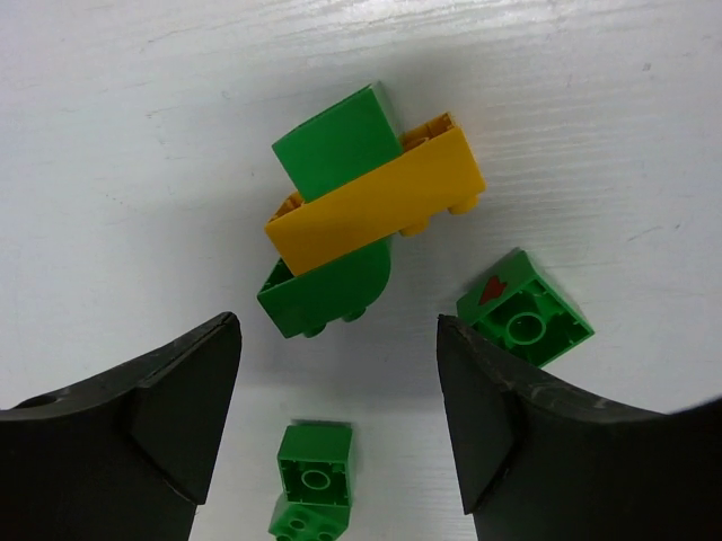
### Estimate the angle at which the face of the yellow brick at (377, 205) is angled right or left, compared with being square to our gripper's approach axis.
7 deg left

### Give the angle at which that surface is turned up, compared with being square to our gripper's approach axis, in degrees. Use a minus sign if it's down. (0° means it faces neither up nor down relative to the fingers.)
24

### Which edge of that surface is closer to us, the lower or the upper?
upper

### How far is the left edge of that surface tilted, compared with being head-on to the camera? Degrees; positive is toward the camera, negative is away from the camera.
-4

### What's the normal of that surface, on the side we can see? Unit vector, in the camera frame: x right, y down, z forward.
x=-0.10, y=0.44, z=-0.89

